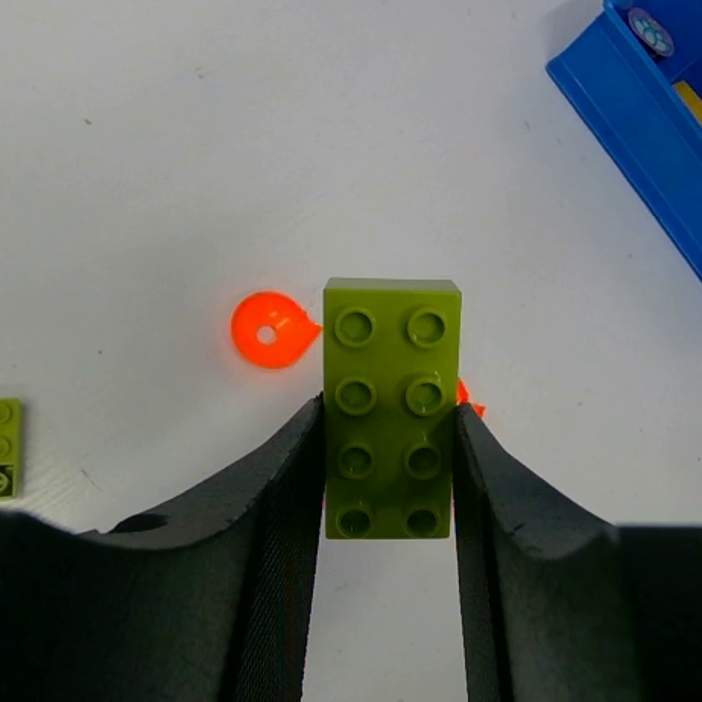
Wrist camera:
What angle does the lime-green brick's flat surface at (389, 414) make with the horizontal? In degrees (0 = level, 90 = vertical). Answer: 35 degrees.
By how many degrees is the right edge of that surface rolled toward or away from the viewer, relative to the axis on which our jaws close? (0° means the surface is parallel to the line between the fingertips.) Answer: Away from the viewer by 4 degrees.
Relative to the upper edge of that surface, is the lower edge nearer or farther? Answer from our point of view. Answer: Farther.
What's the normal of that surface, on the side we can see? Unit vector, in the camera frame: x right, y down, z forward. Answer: [-0.05, 0.20, -0.98]
